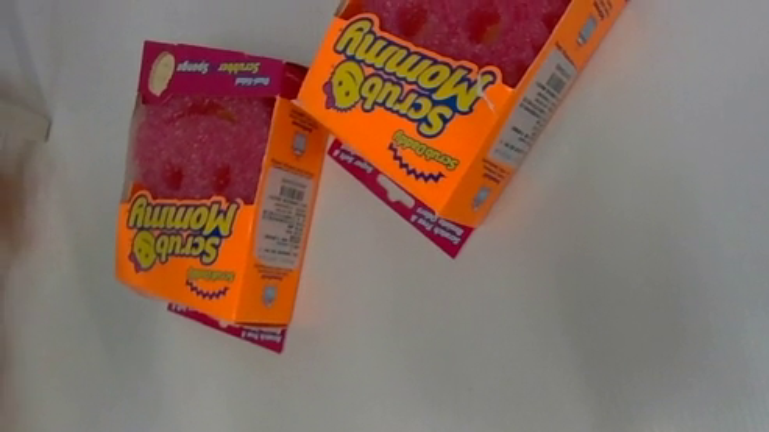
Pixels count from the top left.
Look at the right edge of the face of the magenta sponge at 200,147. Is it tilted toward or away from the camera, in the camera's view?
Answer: toward
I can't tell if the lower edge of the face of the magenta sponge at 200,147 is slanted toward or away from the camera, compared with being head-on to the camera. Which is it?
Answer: toward
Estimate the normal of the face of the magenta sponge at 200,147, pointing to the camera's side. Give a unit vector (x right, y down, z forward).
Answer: [-0.55, -0.16, -0.82]
